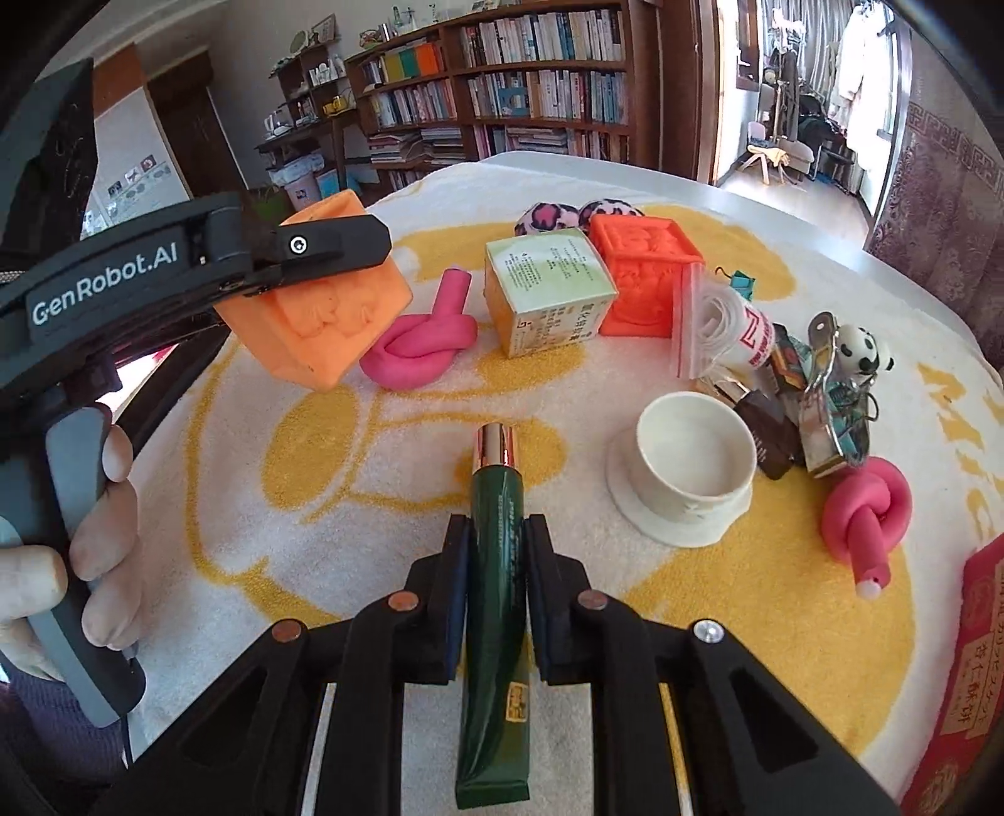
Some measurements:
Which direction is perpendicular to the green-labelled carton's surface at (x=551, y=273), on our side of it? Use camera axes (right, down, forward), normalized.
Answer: x=0.03, y=-0.32, z=-0.95
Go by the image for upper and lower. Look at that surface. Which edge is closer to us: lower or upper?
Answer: the lower edge
